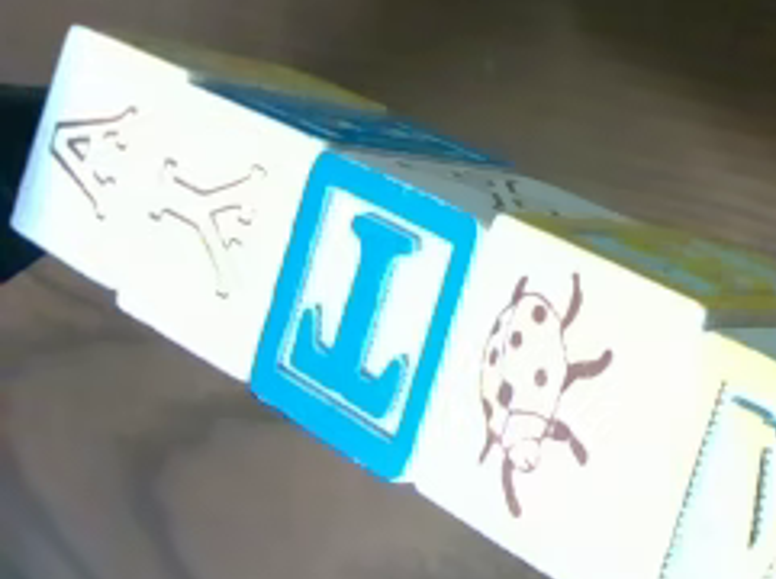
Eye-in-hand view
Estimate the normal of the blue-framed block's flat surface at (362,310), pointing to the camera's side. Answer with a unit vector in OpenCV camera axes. x=-0.79, y=-0.06, z=-0.61
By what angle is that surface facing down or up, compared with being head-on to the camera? up by 5°
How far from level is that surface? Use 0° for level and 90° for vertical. 3°
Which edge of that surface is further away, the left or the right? the left edge
